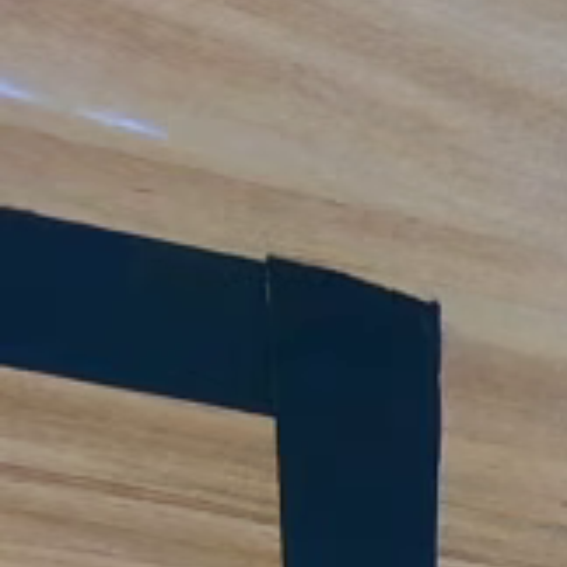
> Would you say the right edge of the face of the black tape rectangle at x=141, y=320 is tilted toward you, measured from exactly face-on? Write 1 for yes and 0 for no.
1
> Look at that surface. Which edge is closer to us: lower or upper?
the upper edge
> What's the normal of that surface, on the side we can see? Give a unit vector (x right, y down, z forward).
x=-0.42, y=0.28, z=-0.87
